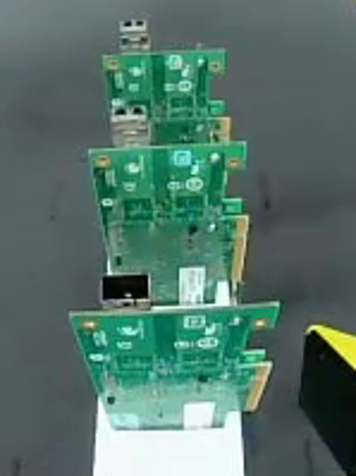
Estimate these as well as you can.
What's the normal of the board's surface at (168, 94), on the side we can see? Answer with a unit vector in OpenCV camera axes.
[0.02, 0.77, -0.63]
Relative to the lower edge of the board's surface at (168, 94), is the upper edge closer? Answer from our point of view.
yes
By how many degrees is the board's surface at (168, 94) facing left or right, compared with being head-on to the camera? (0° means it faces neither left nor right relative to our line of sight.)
right by 1°
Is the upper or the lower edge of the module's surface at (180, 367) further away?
the lower edge
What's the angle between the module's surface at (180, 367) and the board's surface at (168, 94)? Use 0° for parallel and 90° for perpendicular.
2°
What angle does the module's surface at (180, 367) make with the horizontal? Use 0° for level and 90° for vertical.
89°
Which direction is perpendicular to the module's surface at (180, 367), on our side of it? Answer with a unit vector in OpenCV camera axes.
[0.04, 0.79, -0.62]
